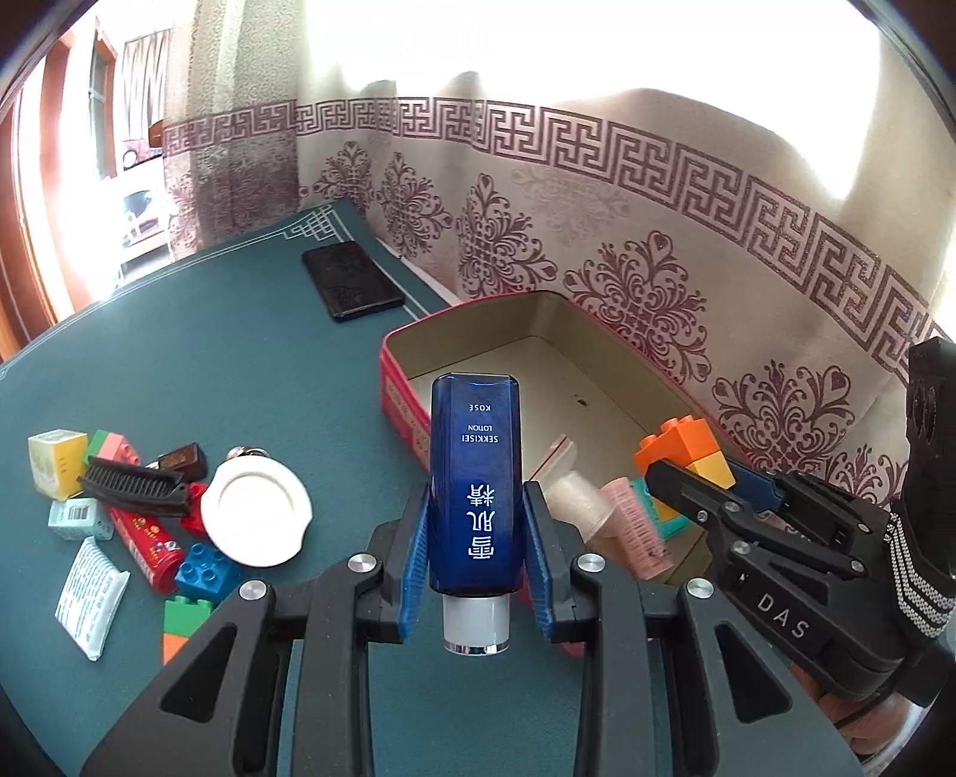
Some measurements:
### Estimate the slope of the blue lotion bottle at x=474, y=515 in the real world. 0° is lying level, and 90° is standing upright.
28°

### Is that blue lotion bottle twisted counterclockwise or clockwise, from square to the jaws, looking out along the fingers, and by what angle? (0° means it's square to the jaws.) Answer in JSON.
{"direction": "none", "degrees": 0}

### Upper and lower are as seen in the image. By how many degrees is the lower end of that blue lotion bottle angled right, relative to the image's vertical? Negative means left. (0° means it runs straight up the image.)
-1

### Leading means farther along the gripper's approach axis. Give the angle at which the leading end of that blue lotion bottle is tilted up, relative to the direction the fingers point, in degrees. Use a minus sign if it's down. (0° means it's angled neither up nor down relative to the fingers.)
61

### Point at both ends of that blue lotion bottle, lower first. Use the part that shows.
x=473, y=654 and x=475, y=373

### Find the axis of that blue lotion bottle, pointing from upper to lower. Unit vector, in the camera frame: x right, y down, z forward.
[-0.01, 0.97, -0.26]

